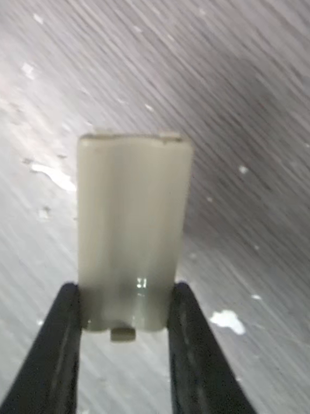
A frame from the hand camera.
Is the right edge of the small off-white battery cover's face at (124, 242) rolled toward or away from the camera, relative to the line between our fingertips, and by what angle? 0°.
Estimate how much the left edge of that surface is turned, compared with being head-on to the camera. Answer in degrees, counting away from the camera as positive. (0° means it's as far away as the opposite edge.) -1
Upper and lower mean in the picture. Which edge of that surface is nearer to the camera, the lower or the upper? Upper.
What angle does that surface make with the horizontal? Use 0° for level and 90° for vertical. 23°.
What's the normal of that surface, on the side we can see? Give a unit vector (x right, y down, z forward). (0.08, 0.65, -0.75)
